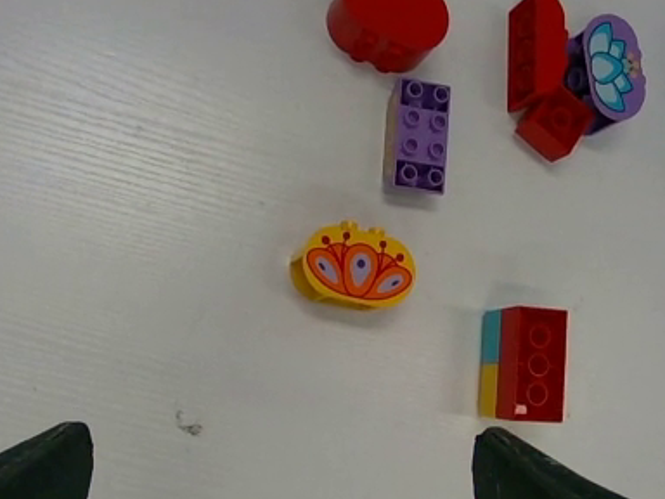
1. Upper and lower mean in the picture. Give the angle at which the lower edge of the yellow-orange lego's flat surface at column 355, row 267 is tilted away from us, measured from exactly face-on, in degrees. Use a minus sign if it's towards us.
-7
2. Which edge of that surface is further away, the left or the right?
right
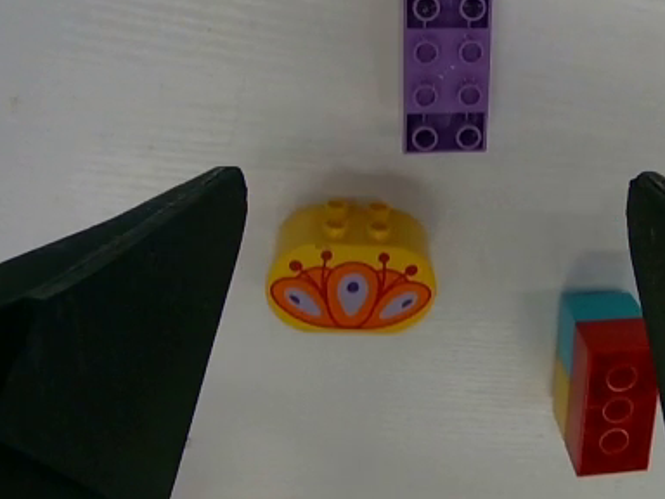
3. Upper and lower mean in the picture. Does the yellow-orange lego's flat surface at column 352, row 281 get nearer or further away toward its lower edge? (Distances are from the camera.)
further away
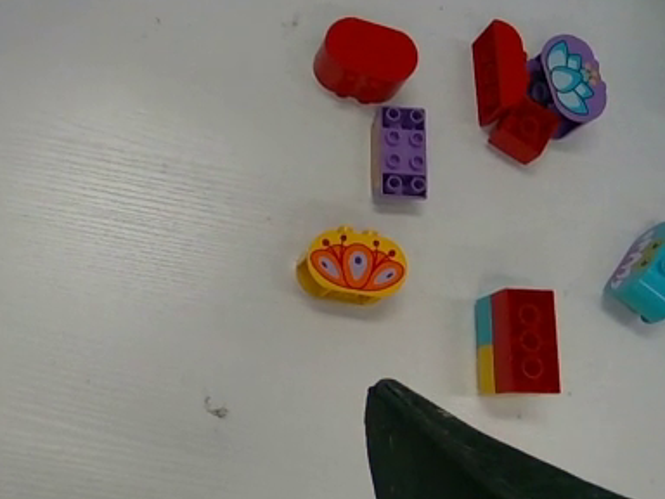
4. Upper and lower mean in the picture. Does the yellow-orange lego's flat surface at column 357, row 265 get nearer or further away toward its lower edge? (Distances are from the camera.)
nearer
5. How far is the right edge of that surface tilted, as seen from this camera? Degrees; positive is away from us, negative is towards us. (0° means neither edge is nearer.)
18
